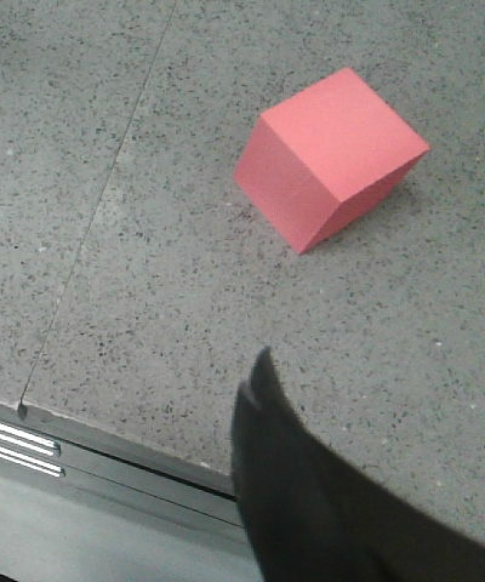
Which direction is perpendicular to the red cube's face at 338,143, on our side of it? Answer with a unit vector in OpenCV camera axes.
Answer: [0.25, -0.36, -0.90]
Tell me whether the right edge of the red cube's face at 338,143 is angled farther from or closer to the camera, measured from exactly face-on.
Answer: farther from the camera
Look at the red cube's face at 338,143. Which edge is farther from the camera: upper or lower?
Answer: the upper edge
